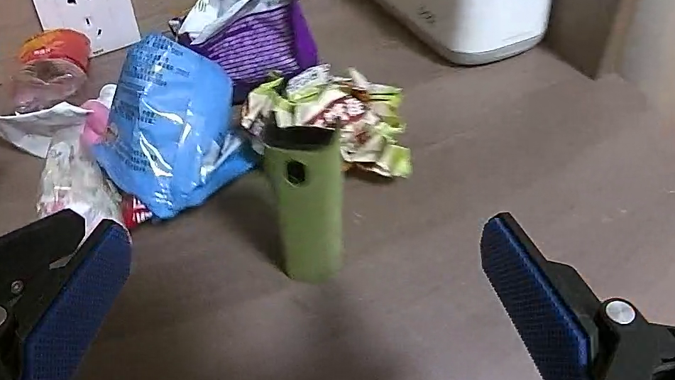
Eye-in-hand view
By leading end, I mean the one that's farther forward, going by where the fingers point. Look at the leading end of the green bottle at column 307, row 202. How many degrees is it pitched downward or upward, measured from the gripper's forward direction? 67° down.
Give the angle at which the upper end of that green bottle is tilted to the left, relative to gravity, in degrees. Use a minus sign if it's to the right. 0
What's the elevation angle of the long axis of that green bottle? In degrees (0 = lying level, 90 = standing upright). 89°.
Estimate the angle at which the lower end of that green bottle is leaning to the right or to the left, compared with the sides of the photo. 5° right.
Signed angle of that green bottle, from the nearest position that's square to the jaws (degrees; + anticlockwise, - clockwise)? 4
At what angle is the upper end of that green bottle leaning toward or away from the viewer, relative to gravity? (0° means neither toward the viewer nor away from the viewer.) 1° away.
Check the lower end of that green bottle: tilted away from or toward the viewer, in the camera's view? Away.
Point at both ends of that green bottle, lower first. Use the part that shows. column 314, row 282 and column 300, row 122
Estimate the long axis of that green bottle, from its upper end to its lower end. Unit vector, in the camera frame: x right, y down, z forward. x=0.01, y=0.66, z=0.76
